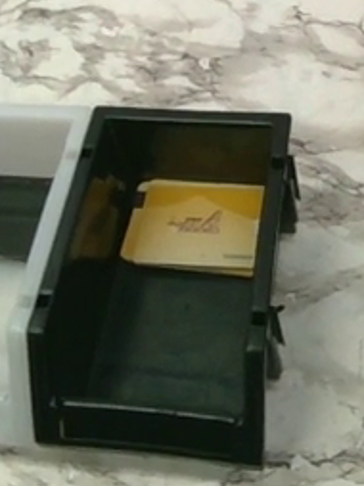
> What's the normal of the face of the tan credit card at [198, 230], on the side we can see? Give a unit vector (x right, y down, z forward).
x=-0.20, y=-0.38, z=-0.90
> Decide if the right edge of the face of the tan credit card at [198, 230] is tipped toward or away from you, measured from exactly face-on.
Toward
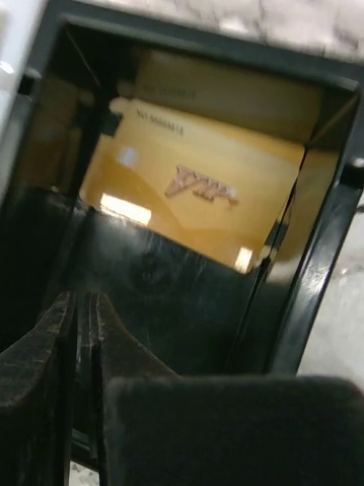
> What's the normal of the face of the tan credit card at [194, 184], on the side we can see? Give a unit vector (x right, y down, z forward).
x=-0.06, y=0.00, z=-1.00
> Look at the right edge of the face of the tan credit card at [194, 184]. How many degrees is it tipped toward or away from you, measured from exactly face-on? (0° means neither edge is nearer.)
Toward by 2 degrees
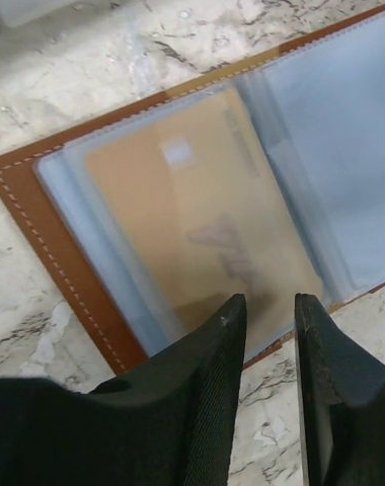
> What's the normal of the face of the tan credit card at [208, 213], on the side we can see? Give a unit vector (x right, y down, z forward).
x=0.20, y=0.16, z=-0.97
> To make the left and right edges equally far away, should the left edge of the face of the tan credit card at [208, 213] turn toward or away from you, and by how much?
Turn it away from me by 14 degrees
